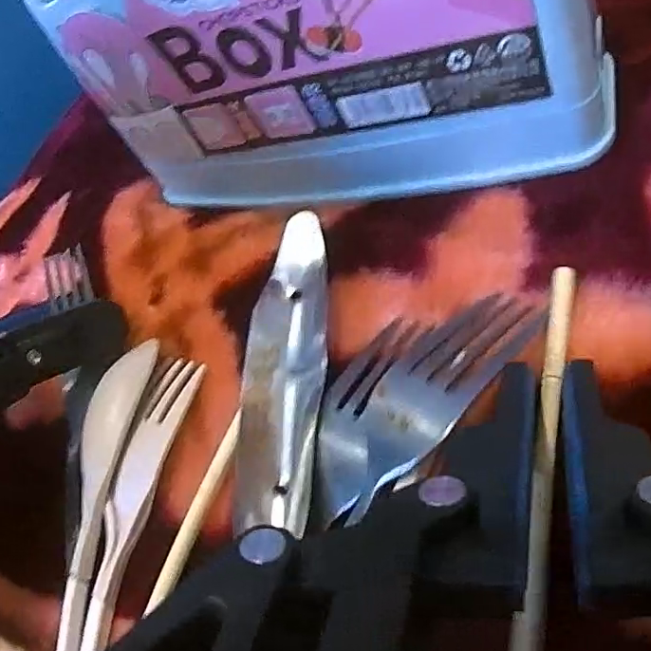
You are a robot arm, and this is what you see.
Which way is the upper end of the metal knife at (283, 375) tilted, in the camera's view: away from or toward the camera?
away

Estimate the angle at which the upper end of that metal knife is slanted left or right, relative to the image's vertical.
7 degrees right

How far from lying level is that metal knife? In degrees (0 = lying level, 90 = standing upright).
2 degrees

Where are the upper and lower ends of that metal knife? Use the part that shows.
(309, 212) and (270, 539)

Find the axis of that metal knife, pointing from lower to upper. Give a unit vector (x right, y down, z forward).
x=0.11, y=-0.86, z=0.50

